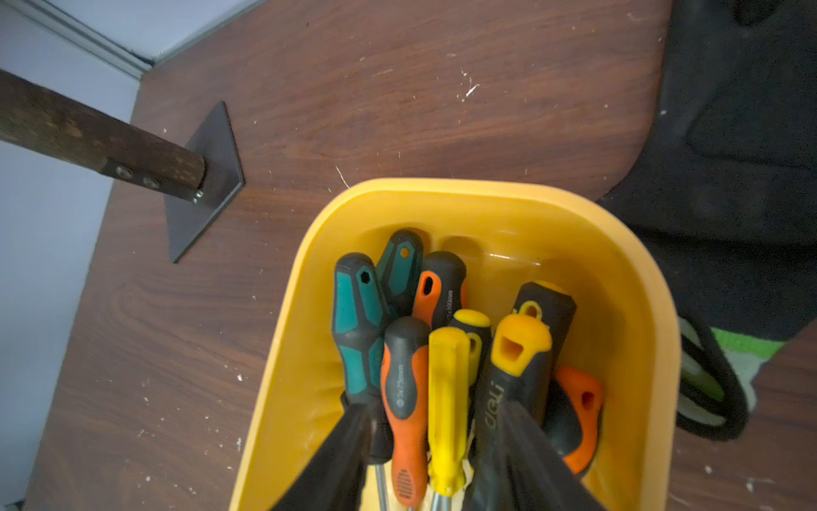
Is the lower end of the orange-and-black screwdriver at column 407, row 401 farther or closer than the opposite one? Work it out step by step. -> Ends: lower column 410, row 508; upper column 404, row 316
Axis, upper to lower (right, down, forward): x=0.03, y=0.99, z=0.12
Result: farther
